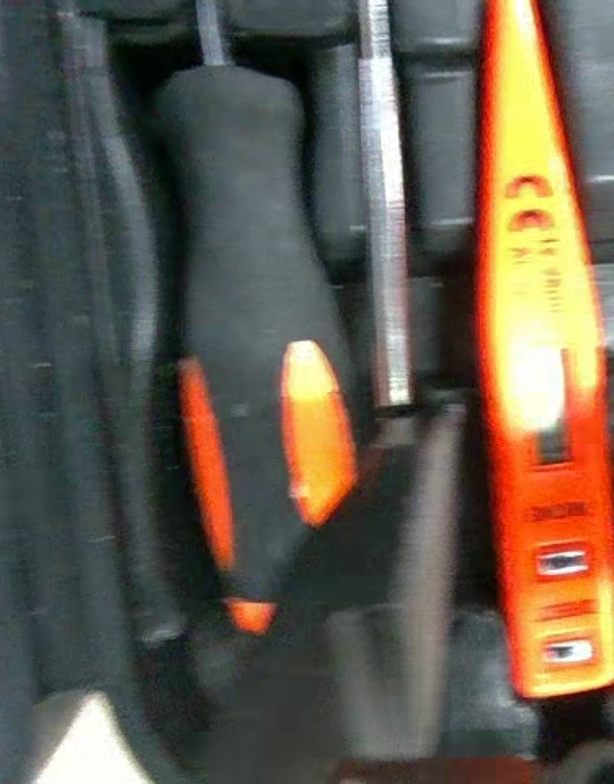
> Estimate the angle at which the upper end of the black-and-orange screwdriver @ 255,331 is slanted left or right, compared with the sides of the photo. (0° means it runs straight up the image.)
Left by 6°
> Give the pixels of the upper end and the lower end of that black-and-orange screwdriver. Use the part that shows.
224,2 and 284,627
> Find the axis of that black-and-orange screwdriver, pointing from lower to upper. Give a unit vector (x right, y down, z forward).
[-0.09, -1.00, -0.02]
